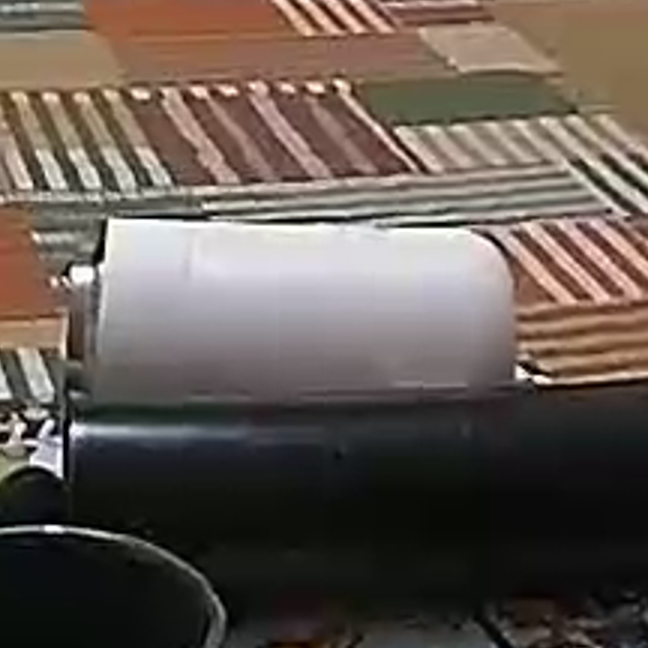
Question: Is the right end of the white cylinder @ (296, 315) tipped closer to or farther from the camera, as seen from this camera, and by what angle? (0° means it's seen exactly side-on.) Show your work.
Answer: Ends: right (517, 305); left (74, 317)
Axis, left to right (right, down, forward): (0.99, -0.01, 0.13)
Result: farther by 7°

